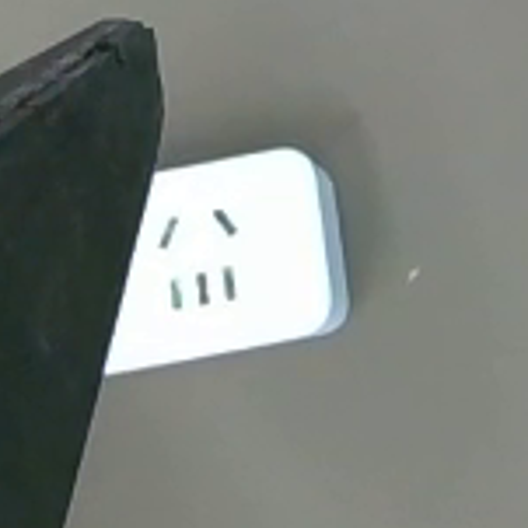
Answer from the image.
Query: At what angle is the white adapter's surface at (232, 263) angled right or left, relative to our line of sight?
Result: 16° left
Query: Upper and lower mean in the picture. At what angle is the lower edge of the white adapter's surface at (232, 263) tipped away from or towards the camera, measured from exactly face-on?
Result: 3° towards the camera
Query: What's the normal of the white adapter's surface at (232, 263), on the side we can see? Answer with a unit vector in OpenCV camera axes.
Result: [-0.26, -0.05, -0.97]
